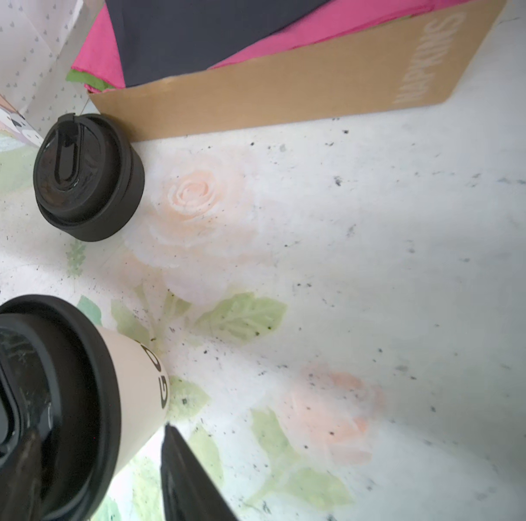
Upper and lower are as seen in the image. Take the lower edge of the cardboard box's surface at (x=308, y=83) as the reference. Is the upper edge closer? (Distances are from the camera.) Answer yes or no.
Yes.
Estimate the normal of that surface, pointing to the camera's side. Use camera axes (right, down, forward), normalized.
x=-0.12, y=0.96, z=-0.26
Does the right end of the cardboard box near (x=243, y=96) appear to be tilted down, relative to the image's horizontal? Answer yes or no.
No.
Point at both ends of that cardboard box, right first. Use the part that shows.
(x=487, y=53) and (x=93, y=122)
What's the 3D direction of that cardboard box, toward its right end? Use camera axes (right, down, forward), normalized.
x=0.99, y=0.11, z=-0.06
